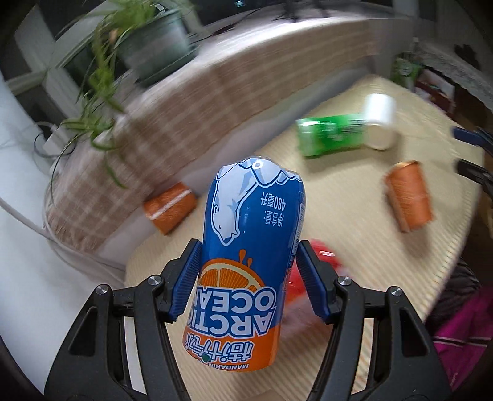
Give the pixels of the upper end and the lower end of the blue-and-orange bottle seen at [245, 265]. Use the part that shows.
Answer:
[264, 158] and [224, 370]
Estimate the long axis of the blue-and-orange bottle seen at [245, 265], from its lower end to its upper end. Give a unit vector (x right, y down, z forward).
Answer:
(0.18, -0.94, 0.28)
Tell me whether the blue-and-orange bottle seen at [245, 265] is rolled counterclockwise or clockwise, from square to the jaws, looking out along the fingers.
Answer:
CW
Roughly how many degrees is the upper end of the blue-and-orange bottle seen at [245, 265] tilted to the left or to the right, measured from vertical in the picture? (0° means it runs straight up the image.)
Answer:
right by 11°
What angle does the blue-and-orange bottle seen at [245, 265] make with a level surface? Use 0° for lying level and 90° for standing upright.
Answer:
9°
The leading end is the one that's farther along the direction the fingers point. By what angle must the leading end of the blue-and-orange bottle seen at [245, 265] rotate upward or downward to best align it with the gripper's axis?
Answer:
turn it down by 57°
